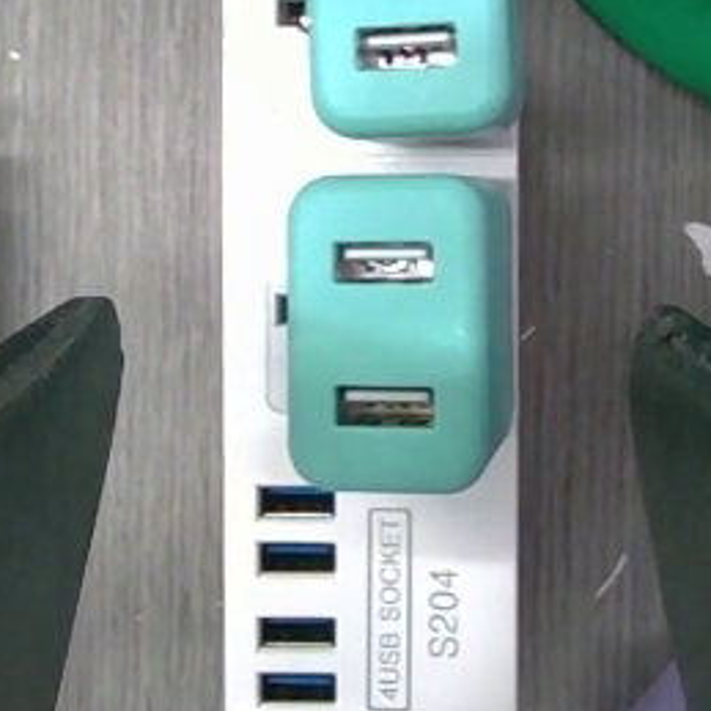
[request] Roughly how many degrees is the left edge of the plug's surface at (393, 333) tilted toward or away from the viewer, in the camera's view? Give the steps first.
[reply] Normal (right, down, forward): (-0.16, 0.12, -0.98)
Result: 8° away.
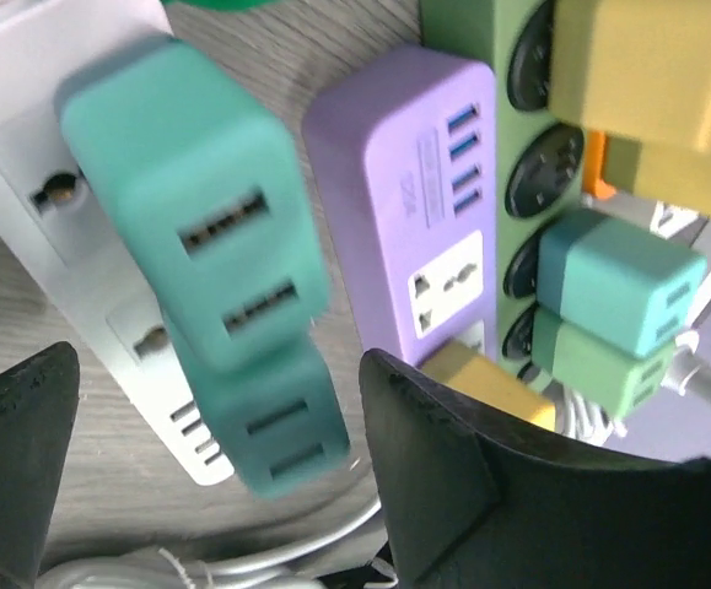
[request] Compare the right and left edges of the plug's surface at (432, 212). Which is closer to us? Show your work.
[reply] Normal (right, down, forward): (0.61, 0.50, -0.62)
Result: Left.
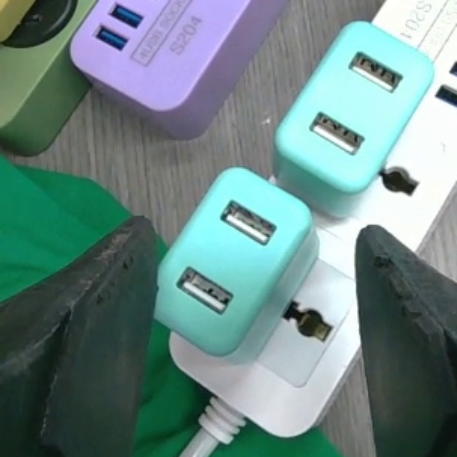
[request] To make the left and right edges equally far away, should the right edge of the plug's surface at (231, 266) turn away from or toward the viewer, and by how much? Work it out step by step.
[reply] Normal (right, down, forward): (-0.17, -0.09, -0.98)
Result: Turn it 9° away from the viewer.
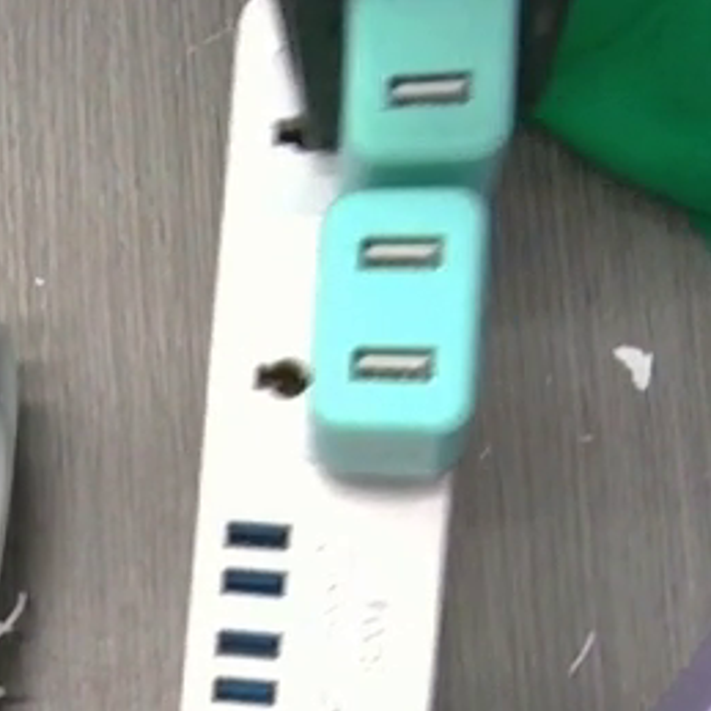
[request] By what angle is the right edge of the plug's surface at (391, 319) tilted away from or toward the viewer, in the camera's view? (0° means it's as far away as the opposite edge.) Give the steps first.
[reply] Normal (right, down, forward): (0.00, -0.28, -0.96)
Result: 1° away.
